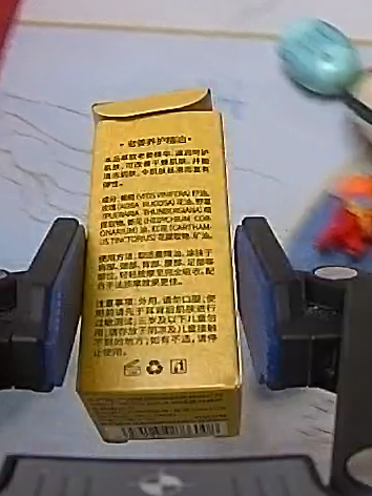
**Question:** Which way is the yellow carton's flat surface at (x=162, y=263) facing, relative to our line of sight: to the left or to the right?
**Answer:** to the left

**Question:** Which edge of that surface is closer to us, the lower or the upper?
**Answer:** the lower edge

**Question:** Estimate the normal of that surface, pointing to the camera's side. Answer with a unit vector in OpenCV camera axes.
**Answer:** [-0.11, -0.52, -0.85]

